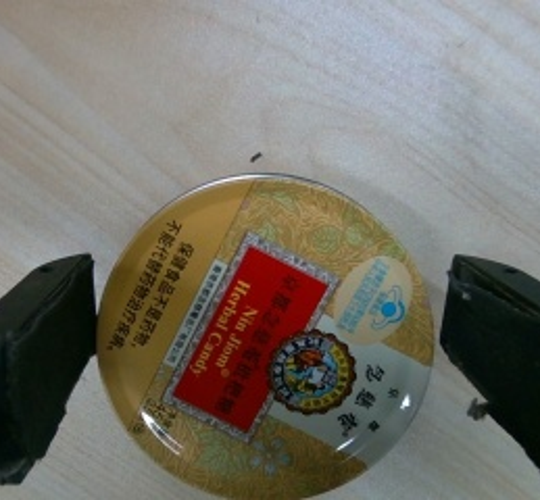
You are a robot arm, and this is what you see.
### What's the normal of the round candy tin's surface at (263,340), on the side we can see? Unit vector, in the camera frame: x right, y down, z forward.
x=0.04, y=0.12, z=-0.99

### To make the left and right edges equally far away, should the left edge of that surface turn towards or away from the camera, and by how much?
turn it 2 deg away from the camera

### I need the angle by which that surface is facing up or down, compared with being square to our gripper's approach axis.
11 deg up

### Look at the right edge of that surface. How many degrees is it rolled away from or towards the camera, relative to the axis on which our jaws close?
3 deg towards the camera

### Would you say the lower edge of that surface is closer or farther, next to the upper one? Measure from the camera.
farther

